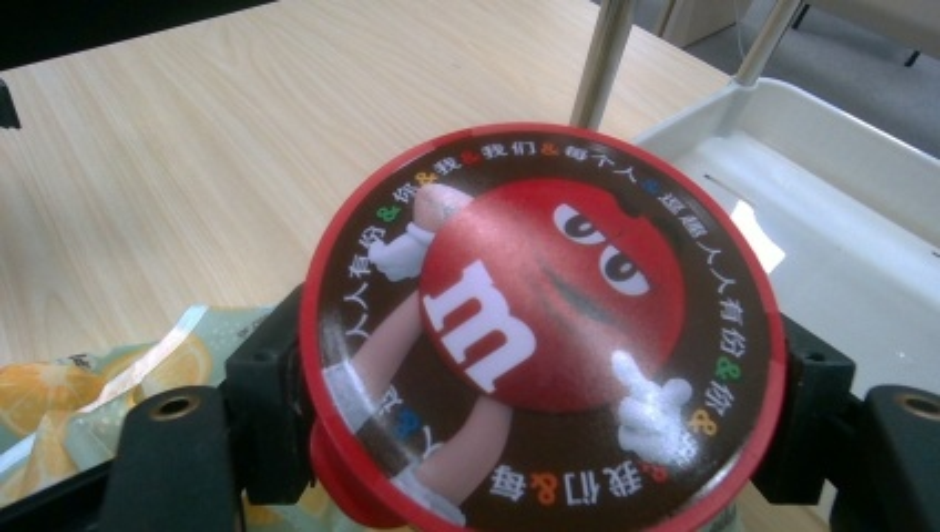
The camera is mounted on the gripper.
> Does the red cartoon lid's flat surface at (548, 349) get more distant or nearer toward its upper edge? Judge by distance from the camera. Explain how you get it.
Normal (right, down, forward): (0.08, -0.49, -0.87)
Result: more distant
